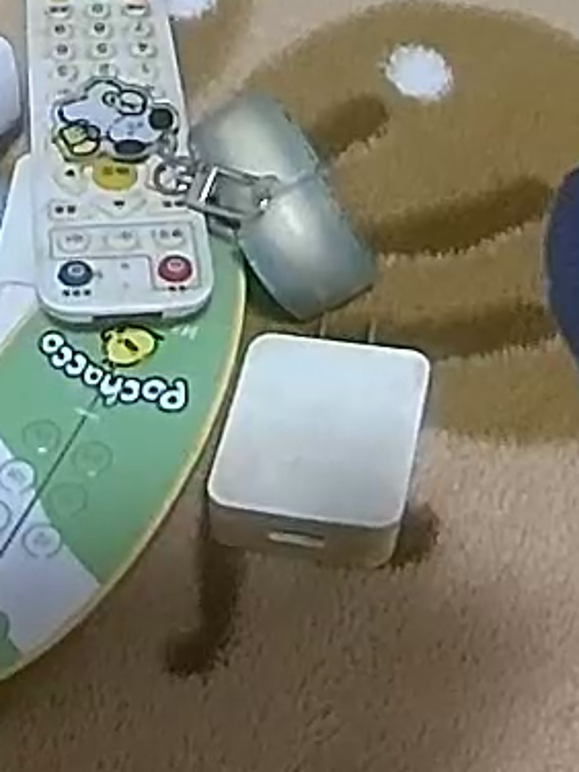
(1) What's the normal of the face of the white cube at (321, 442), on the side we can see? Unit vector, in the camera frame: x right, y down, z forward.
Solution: x=0.04, y=-0.49, z=-0.87
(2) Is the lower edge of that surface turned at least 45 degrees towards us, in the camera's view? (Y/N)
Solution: N
